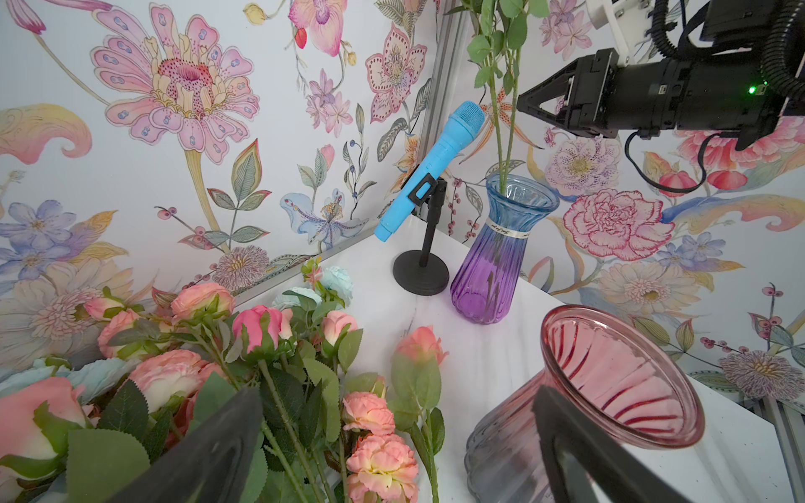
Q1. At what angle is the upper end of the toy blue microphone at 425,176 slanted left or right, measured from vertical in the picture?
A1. 36 degrees right

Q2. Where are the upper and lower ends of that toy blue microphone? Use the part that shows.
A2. 478,105 and 379,238

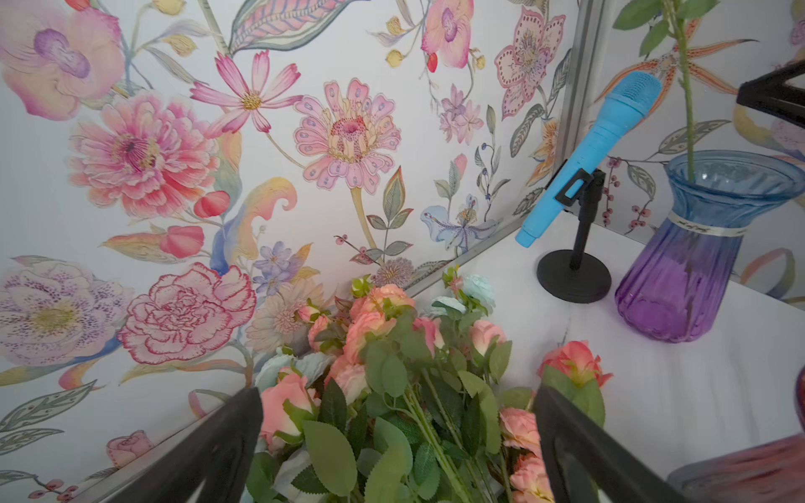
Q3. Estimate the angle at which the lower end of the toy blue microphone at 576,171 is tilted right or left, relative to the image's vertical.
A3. 37 degrees left

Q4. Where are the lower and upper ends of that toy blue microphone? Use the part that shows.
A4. 521,245 and 649,74

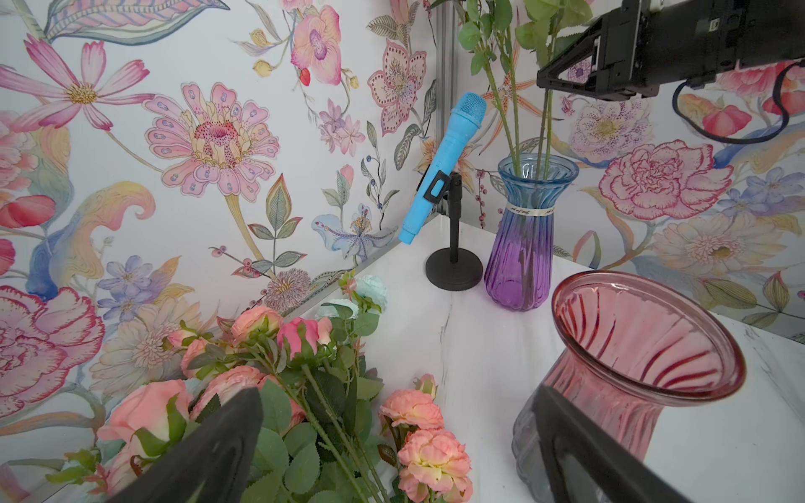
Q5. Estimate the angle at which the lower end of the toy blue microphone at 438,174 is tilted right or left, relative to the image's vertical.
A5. 27 degrees left

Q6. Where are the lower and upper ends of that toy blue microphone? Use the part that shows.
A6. 403,242 and 478,95

